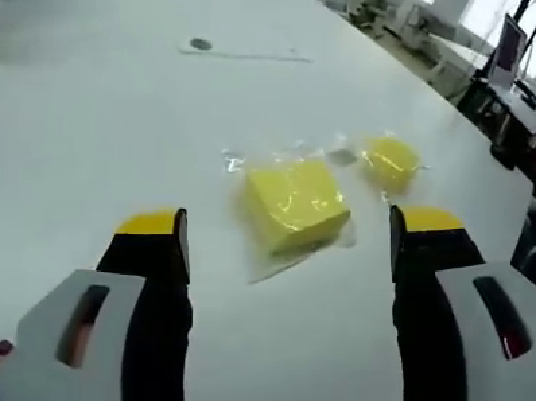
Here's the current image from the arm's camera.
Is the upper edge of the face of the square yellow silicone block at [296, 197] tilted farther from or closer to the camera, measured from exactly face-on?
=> Farther from the camera.
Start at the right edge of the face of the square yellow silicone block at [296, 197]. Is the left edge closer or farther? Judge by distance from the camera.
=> Closer.
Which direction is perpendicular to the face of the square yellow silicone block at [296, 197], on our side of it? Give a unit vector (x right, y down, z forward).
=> (0.33, -0.55, -0.77)
